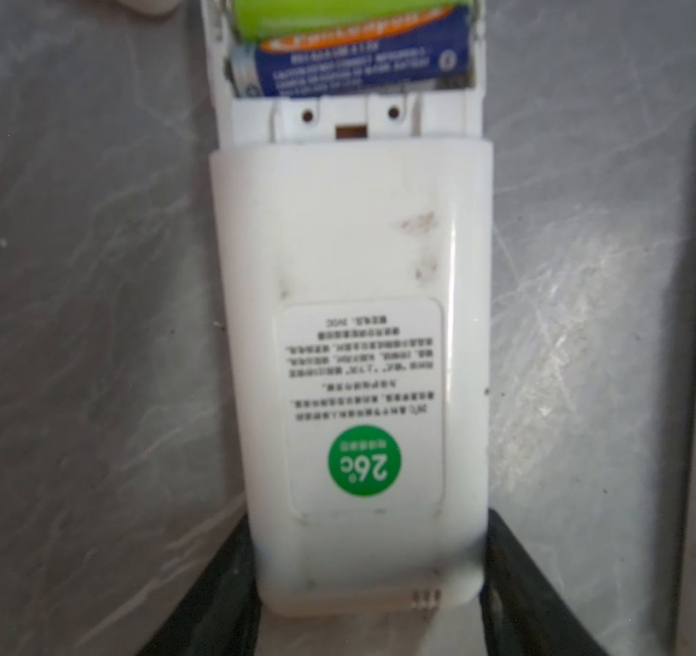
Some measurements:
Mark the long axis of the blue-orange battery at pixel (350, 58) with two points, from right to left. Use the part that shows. (470, 38) and (233, 78)
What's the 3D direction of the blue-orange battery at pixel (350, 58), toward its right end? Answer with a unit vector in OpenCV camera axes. (0.99, -0.14, -0.09)
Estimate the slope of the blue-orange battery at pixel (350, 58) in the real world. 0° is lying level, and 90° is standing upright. 0 degrees.
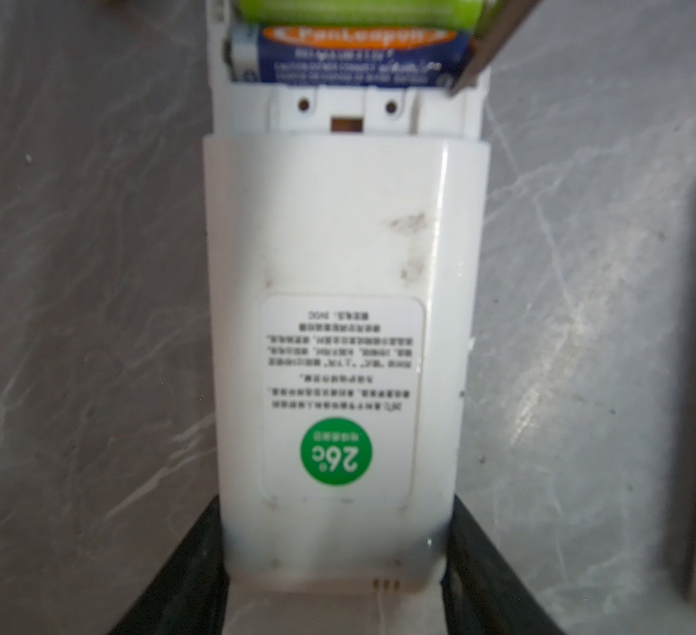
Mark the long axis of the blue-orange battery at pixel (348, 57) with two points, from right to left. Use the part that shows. (466, 62) and (230, 53)
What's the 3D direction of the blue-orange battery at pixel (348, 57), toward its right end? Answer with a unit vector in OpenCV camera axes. (1.00, 0.05, 0.01)
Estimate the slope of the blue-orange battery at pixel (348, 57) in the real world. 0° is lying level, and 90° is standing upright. 7 degrees.
